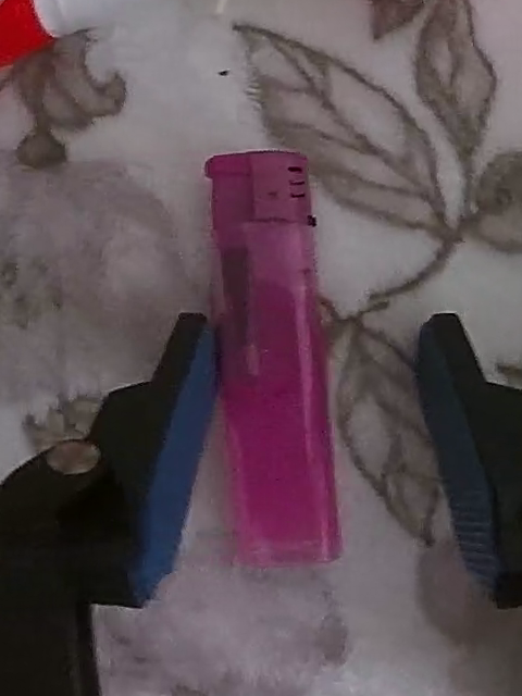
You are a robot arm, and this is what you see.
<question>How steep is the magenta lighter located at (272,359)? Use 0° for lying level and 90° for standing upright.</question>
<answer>8 degrees</answer>
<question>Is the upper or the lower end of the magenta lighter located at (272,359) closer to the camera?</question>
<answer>upper</answer>
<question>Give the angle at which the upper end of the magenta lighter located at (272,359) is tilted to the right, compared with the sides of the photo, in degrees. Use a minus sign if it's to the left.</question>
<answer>-5</answer>
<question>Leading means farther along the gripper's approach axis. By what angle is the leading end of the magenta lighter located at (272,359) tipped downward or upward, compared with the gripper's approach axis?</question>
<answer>up by 68 degrees</answer>
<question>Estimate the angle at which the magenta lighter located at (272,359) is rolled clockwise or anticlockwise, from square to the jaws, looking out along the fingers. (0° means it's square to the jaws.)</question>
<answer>anticlockwise by 5 degrees</answer>
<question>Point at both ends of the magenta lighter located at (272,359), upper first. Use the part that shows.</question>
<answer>(257,151) and (291,564)</answer>
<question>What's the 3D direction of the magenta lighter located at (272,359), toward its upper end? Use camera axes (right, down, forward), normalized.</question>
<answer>(-0.08, -0.99, -0.15)</answer>
